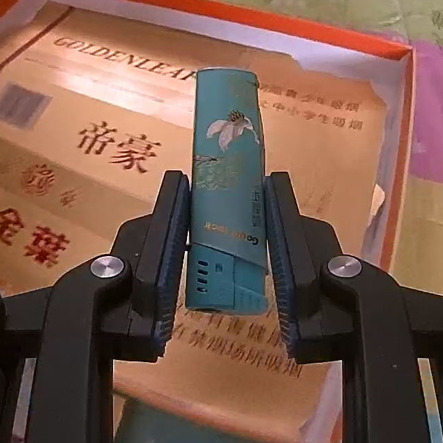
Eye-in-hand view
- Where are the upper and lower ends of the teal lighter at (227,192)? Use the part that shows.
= (224,67) and (230,316)
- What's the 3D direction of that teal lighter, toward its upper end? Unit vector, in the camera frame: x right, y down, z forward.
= x=-0.01, y=-0.90, z=0.44
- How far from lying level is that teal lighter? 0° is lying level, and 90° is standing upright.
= 0 deg
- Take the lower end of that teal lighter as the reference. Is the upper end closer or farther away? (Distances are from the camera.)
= Farther away
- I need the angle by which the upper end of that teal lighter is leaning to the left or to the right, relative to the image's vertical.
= Left by 1 deg
